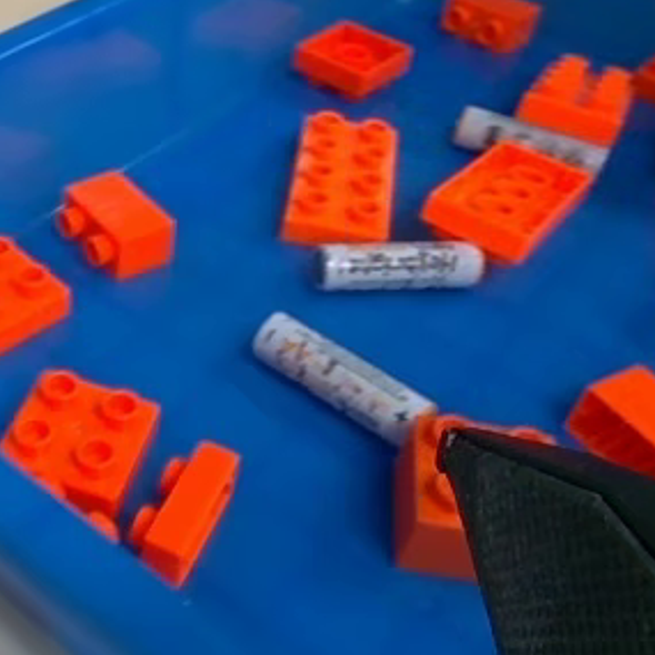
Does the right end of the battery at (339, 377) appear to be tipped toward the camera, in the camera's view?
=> yes
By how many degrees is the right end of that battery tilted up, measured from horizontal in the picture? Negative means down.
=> -32
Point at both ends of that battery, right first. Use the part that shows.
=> (421, 430) and (260, 327)
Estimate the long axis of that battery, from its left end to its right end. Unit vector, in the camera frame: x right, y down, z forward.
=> x=0.80, y=0.51, z=-0.31
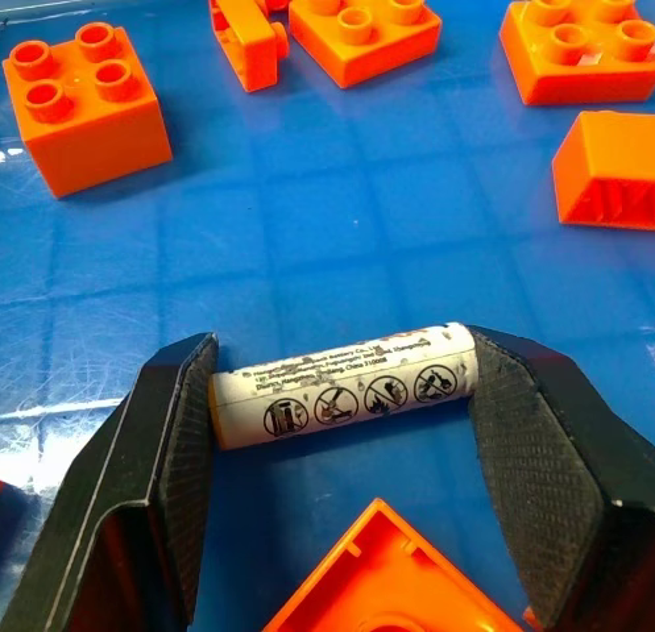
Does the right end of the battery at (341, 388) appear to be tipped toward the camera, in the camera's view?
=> no
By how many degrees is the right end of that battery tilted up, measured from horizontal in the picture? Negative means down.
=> 14
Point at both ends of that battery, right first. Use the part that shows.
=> (477, 354) and (213, 419)
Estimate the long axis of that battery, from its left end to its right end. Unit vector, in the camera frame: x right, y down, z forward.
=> x=0.95, y=-0.22, z=0.22
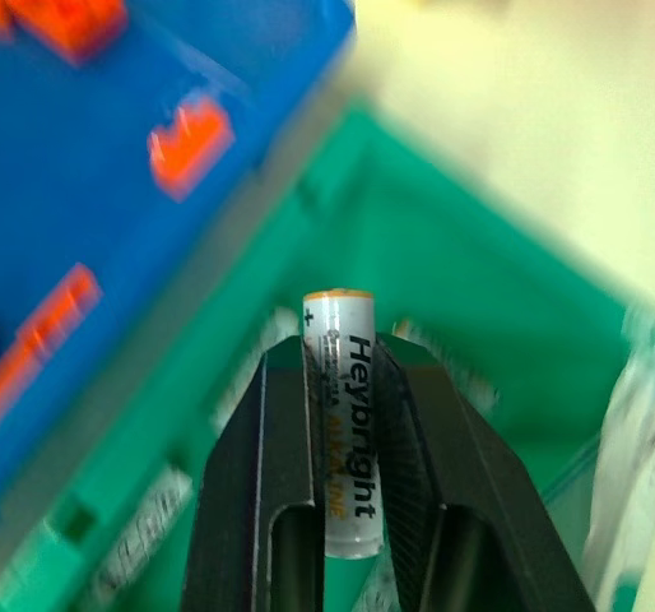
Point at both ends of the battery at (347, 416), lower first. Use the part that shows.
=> (358, 557) and (337, 289)
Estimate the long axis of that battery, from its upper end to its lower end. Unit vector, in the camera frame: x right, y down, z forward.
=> x=0.07, y=0.97, z=-0.23
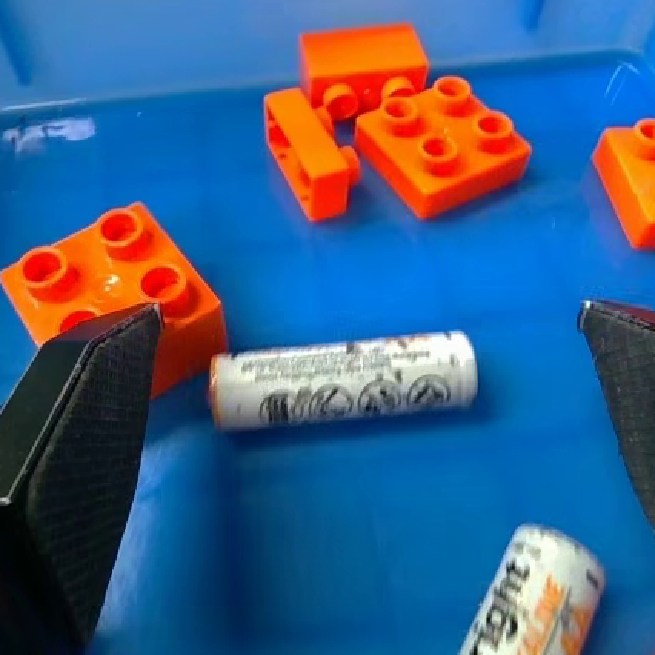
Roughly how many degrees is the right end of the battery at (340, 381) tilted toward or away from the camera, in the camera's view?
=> 8° away
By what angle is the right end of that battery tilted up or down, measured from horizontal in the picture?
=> 8° up
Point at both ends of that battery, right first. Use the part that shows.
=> (476, 363) and (210, 398)
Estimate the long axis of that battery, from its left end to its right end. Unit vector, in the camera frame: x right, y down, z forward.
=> x=0.98, y=-0.13, z=0.12
